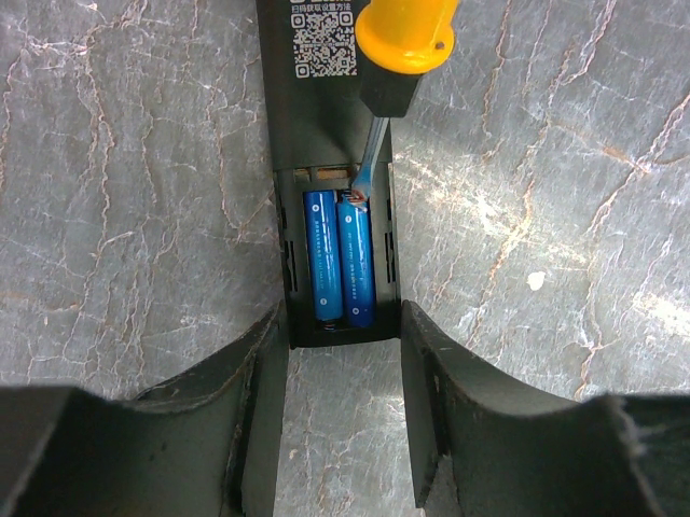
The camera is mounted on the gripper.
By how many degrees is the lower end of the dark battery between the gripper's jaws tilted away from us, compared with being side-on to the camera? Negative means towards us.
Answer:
8
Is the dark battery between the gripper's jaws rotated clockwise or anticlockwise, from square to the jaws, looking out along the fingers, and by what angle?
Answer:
5° anticlockwise.
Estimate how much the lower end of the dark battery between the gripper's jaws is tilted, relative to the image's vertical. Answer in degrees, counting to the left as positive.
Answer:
-4
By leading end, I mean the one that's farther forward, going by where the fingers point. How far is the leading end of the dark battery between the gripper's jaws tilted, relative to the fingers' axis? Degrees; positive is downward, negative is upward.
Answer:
-48
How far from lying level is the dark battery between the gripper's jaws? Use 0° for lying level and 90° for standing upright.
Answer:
1°.
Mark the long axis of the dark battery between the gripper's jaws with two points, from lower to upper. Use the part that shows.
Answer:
(362, 327) and (353, 198)
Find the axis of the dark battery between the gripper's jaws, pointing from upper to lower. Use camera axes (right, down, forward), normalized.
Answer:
x=0.07, y=0.99, z=0.13
